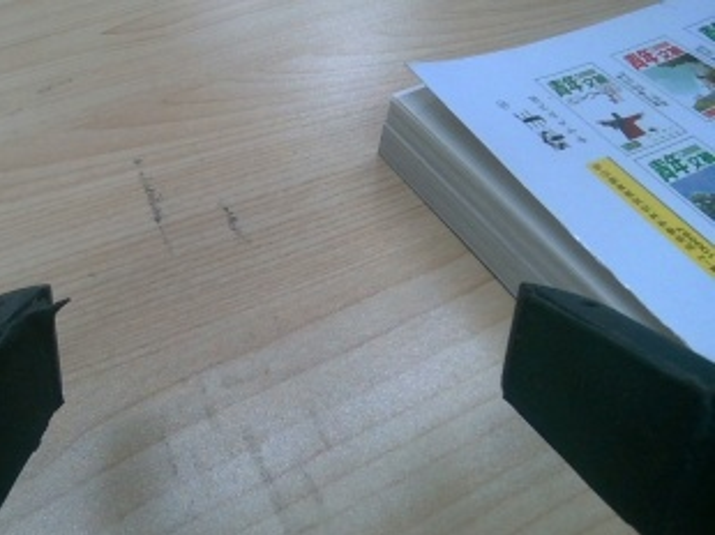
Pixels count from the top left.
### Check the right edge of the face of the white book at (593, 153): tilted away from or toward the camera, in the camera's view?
Away

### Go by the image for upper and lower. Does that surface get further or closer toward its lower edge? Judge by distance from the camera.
Closer

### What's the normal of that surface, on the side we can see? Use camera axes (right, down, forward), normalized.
[0.29, -0.55, -0.78]

